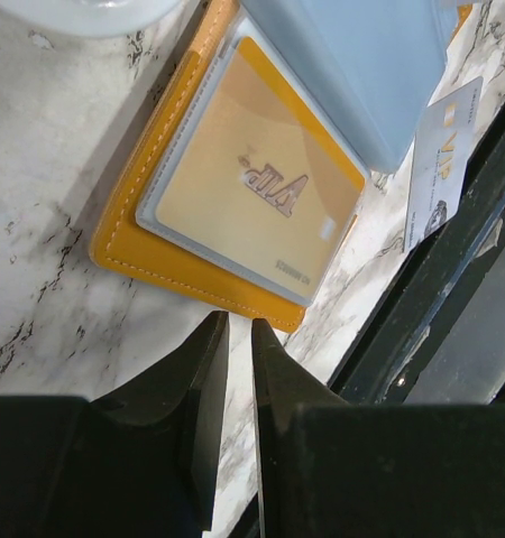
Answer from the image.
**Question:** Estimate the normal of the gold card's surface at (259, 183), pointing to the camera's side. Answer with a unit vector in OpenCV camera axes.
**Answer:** x=0.70, y=0.31, z=-0.64

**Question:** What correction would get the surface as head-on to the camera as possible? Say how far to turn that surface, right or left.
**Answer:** turn it left by 46 deg

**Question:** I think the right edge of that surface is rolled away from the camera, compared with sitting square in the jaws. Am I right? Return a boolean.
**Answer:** true

